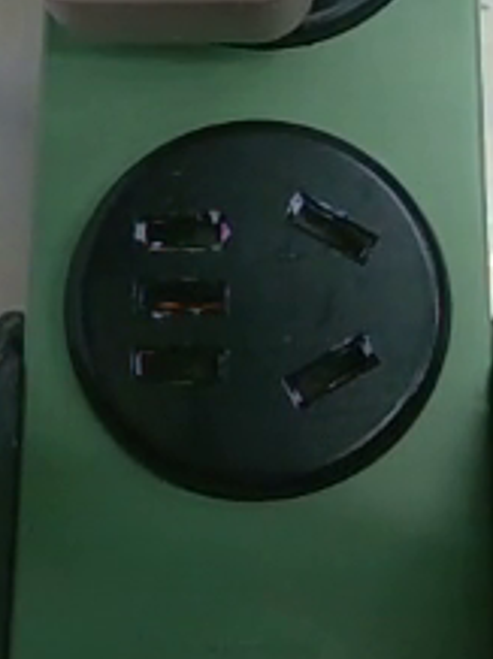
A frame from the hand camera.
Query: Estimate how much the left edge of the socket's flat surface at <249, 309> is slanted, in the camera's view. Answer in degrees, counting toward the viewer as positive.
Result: -1
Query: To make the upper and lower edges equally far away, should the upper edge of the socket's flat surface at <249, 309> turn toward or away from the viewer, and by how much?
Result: Turn it 11 degrees toward the viewer.
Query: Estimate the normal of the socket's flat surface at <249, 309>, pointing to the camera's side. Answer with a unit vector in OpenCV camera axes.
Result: x=-0.02, y=-0.18, z=-0.98
